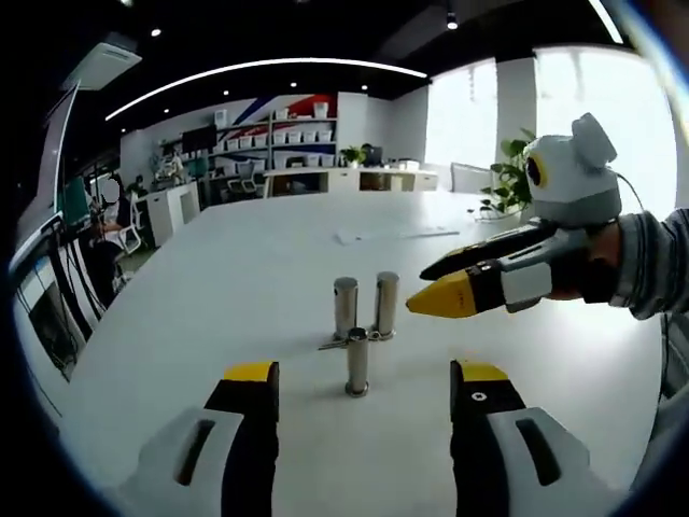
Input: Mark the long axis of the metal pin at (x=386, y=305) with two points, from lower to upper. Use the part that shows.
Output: (x=382, y=340) and (x=388, y=271)
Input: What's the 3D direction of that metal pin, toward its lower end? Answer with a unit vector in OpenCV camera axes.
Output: x=0.02, y=0.91, z=0.40
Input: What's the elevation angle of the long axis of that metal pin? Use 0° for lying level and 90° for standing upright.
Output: 88°
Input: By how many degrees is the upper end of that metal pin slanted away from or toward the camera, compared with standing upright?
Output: away by 1°
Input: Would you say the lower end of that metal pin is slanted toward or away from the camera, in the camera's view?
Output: away
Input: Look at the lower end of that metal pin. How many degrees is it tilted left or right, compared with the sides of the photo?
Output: left by 5°
